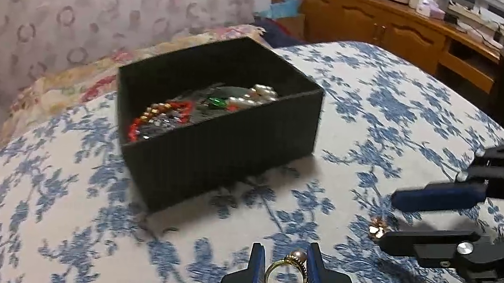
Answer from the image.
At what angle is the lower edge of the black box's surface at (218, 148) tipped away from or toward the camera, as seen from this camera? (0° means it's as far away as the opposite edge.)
away from the camera by 39 degrees

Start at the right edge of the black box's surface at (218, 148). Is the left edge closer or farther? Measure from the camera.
closer

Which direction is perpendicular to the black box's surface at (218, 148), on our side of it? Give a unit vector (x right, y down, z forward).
x=0.42, y=0.58, z=-0.70

